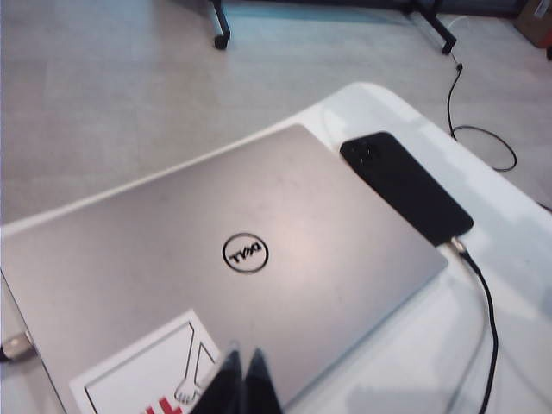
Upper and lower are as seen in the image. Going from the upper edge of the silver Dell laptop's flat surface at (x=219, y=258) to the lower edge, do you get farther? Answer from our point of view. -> no
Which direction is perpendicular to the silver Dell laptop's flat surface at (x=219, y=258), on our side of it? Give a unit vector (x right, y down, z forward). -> (0.18, -0.62, -0.77)
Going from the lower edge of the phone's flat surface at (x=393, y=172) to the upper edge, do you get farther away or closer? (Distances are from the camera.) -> farther away
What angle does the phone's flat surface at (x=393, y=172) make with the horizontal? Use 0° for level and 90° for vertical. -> 5 degrees
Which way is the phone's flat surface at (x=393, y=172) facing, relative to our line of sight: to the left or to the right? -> to the right
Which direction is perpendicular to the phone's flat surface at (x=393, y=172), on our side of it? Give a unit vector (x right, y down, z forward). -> (0.13, -0.68, -0.72)
